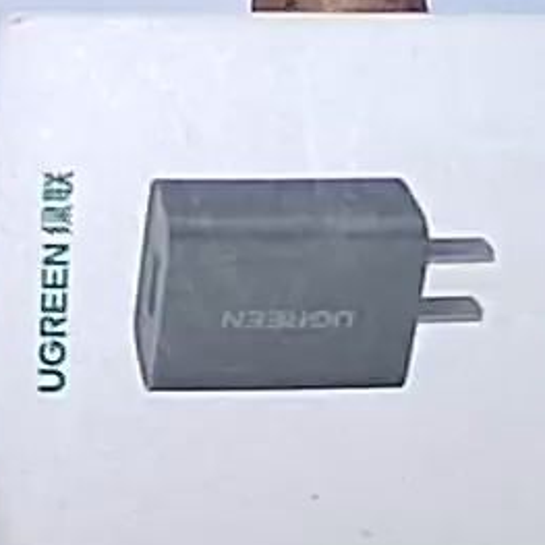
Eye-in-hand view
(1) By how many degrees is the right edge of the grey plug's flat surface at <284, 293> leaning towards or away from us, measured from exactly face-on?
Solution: 1° away.
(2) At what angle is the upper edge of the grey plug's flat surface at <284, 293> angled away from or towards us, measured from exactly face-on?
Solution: 15° away.
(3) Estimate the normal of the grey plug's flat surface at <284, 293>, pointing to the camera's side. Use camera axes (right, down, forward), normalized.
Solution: x=0.00, y=-0.28, z=-0.96
